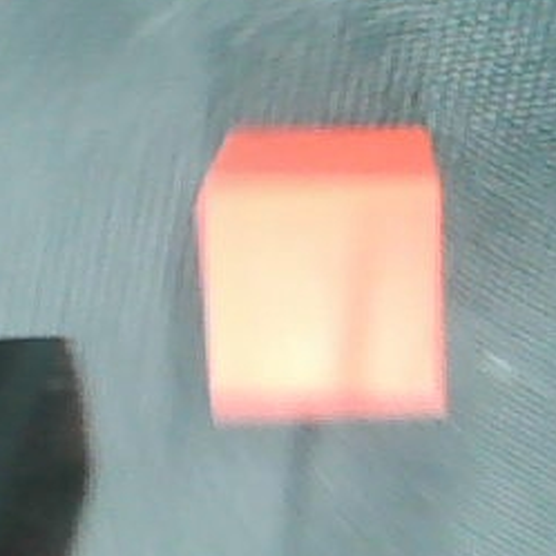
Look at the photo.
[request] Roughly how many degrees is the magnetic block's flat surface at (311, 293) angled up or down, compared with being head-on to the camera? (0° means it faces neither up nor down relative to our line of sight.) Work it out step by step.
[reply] Normal (right, down, forward): [-0.09, 0.32, -0.94]
Result: 20 degrees down
